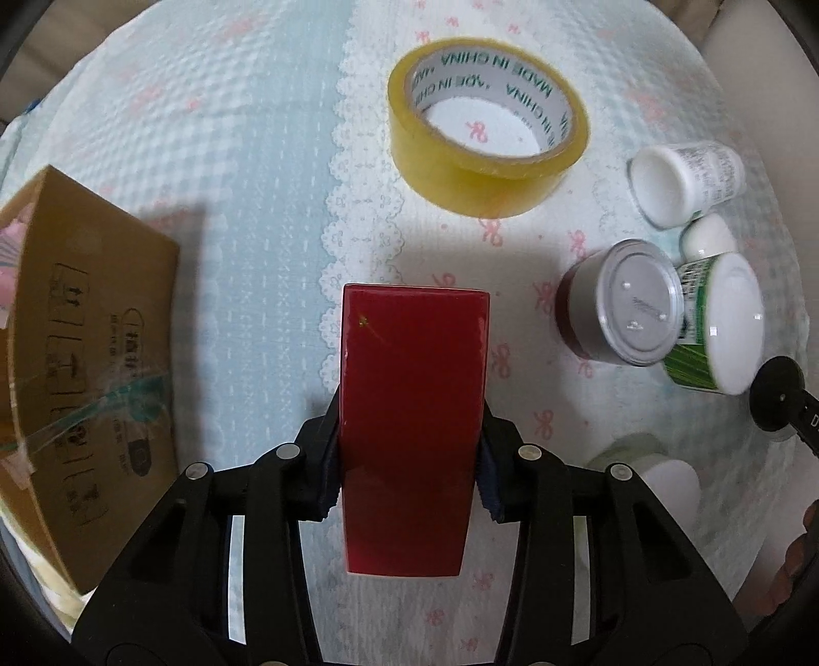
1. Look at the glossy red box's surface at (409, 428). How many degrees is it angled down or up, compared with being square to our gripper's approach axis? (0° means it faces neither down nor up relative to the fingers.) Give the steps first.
Normal (right, down, forward): x=0.02, y=0.05, z=-1.00
Fingers: x=-0.01, y=-0.30, z=0.95
Result: Up by 15°
